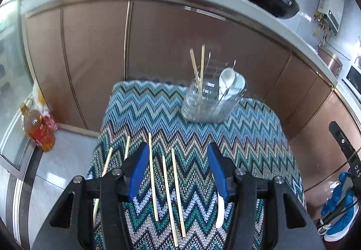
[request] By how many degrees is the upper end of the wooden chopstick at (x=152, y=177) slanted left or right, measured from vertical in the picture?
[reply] left by 5°
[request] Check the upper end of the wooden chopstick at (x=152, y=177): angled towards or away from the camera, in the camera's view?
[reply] away from the camera
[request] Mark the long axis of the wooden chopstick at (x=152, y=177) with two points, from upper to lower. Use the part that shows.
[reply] (x=149, y=132) and (x=156, y=221)
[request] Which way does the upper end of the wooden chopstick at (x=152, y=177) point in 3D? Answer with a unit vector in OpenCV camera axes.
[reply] [-0.15, -0.81, 0.57]
